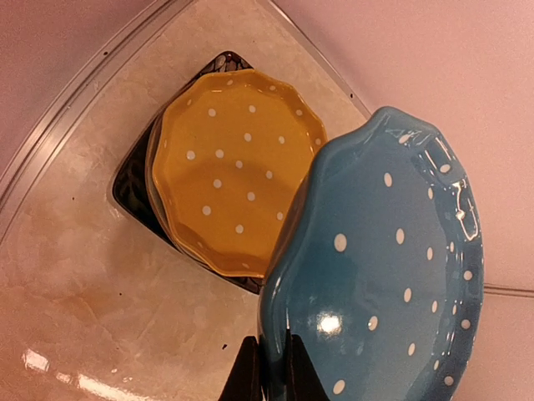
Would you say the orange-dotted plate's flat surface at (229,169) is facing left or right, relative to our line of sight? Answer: Right
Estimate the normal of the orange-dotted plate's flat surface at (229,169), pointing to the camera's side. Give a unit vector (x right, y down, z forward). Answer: [0.56, -0.03, -0.83]
